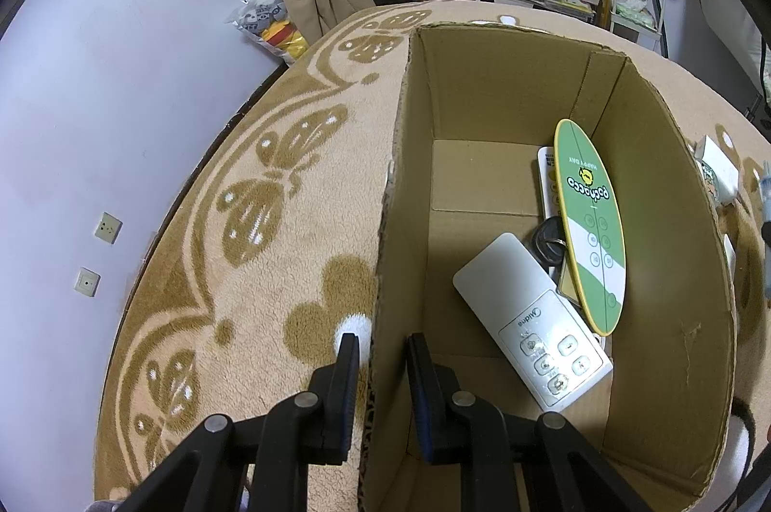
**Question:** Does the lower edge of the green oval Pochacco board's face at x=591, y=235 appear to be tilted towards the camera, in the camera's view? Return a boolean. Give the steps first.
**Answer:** Normal (right, down, forward): [-0.03, -0.24, -0.97]
Result: True

